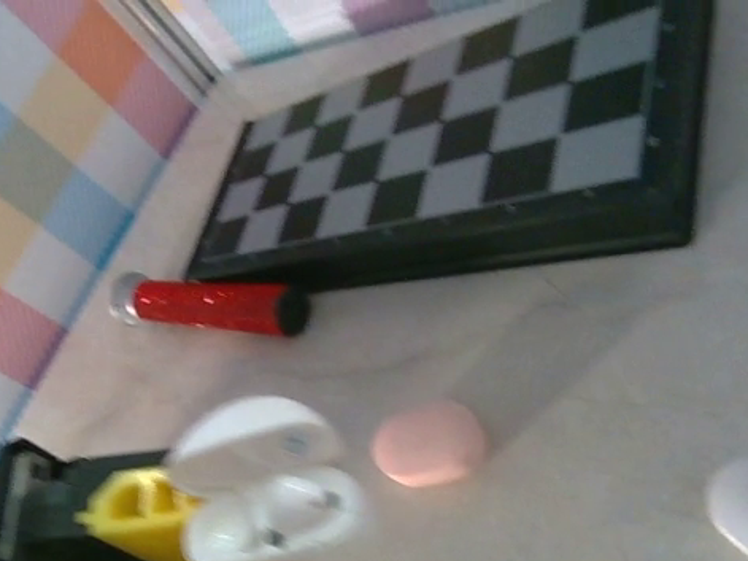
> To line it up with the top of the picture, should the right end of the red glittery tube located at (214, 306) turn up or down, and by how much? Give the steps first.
Ends: right (309, 314); left (119, 298)
Result: Turn it up by 5°.
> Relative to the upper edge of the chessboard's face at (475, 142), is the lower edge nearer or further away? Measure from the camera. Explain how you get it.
Normal (right, down, forward): x=-0.48, y=-0.54, z=-0.69
Result: Nearer.
